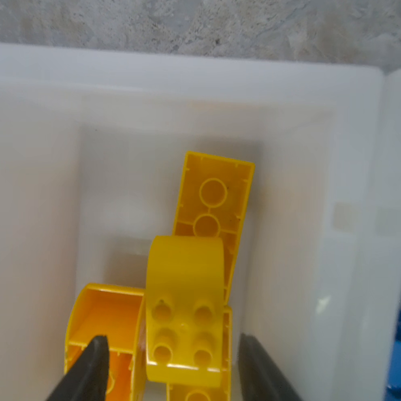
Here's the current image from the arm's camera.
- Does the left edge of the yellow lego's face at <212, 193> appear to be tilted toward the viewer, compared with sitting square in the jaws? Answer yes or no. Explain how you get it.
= Normal (right, down, forward): [-0.09, 0.14, -0.99]
Line between the fingertips: [0.99, 0.00, 0.10]
Result: no
